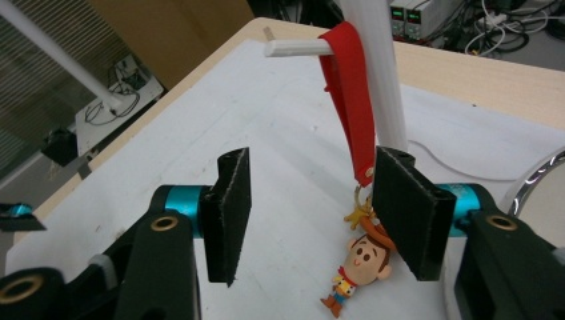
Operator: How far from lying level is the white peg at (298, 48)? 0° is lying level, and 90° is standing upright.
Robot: 35 deg
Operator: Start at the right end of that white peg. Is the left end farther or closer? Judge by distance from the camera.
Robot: Closer
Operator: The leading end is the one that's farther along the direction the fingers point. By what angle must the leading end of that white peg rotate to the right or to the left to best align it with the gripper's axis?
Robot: Turn it to the left by 53 deg
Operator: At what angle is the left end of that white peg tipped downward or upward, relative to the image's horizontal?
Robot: Downward by 3 deg
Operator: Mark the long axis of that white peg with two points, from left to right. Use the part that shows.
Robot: (264, 50) and (332, 46)
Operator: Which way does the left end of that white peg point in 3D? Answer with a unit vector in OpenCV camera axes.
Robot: (-0.80, 0.25, -0.55)
